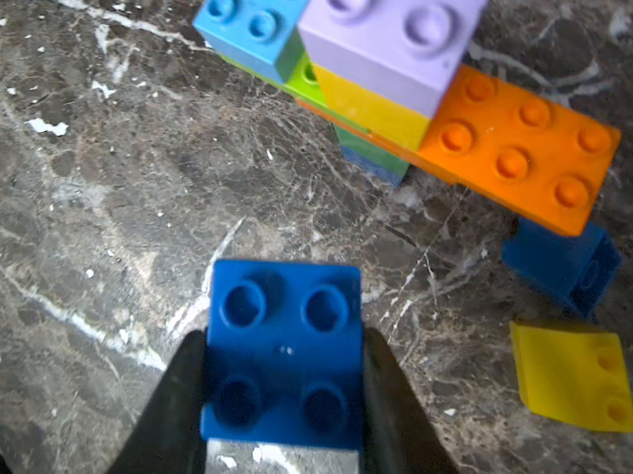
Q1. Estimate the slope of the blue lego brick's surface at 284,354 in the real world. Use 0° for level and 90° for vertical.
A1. 11°

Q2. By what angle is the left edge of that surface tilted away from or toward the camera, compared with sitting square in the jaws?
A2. away from the camera by 3°

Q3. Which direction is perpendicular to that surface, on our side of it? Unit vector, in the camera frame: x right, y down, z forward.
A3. [0.04, -0.07, -1.00]

